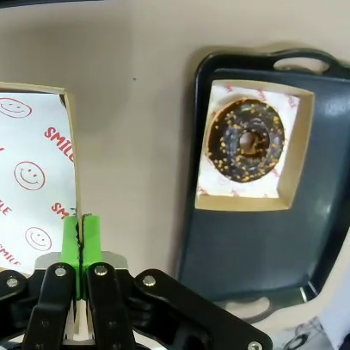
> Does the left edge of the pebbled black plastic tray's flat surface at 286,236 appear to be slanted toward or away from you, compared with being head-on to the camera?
Toward.
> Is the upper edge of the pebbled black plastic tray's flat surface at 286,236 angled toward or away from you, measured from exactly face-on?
Toward.
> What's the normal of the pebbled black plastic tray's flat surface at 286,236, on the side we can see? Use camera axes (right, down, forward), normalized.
x=0.21, y=0.42, z=-0.88
